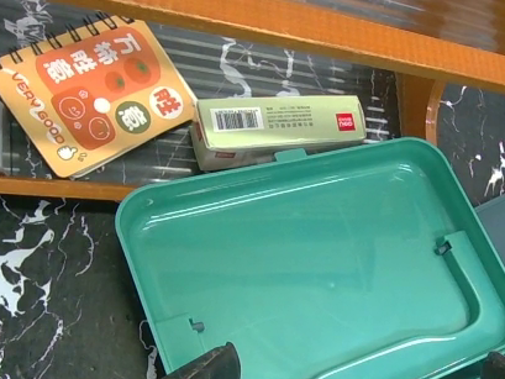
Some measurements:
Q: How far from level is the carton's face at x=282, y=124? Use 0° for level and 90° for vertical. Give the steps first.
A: Normal (right, down, forward): x=0.16, y=-0.28, z=-0.95
Up: x=0.20, y=-0.34, z=-0.92
Result: 4°
